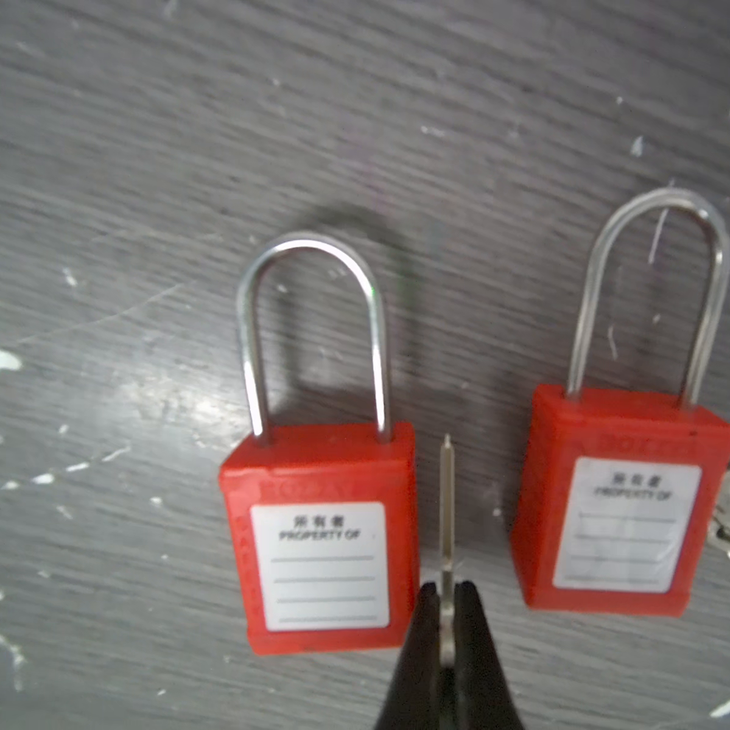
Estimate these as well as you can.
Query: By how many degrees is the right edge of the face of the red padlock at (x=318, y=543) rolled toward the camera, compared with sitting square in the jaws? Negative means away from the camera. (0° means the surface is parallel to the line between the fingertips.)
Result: -3
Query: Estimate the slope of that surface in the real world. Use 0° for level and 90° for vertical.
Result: 2 deg
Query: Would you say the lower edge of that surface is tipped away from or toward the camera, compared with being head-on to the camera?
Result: Away
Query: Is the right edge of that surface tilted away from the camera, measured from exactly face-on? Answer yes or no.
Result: No
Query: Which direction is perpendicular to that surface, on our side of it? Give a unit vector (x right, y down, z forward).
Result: [-0.12, 0.27, -0.96]
